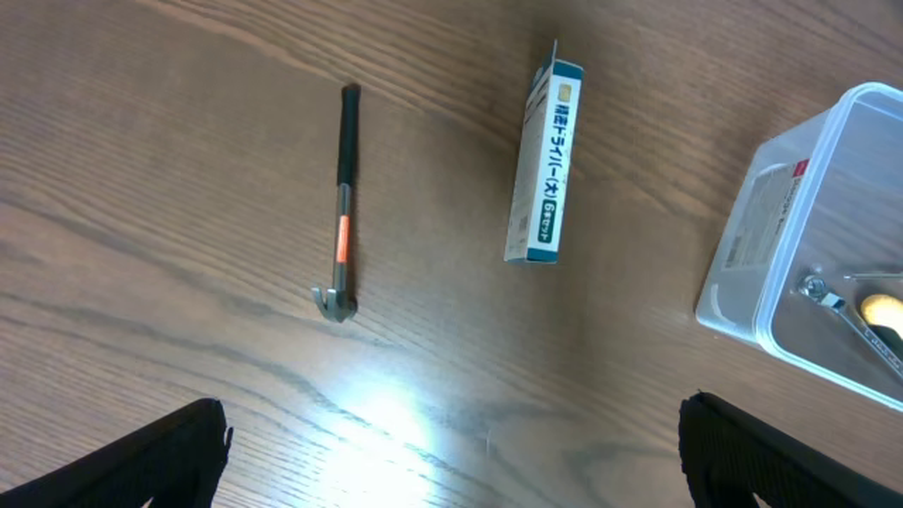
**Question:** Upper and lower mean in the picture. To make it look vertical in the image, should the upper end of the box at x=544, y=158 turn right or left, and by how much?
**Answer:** turn it left by 9°

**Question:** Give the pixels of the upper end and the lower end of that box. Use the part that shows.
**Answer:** x=562, y=42 and x=527, y=264

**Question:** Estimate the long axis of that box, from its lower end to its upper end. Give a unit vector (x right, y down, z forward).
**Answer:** [0.16, -0.99, 0.00]

